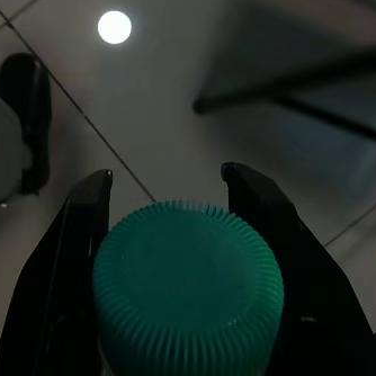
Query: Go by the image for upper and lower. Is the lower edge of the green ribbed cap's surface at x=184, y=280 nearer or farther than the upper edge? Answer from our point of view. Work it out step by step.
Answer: Normal (right, down, forward): x=0.03, y=-0.67, z=-0.75
Result: nearer
